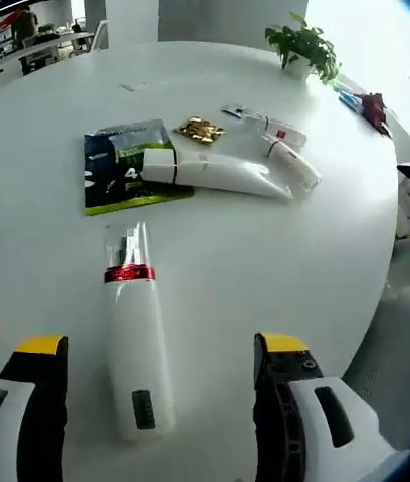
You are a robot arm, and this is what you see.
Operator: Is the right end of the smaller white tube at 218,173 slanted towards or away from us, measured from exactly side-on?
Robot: Away.
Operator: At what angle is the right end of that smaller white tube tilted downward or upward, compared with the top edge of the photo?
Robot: 11° down.
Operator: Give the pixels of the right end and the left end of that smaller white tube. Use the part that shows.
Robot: 293,191 and 142,161
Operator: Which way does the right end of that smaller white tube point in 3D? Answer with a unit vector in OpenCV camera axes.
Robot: x=0.95, y=0.10, z=0.30
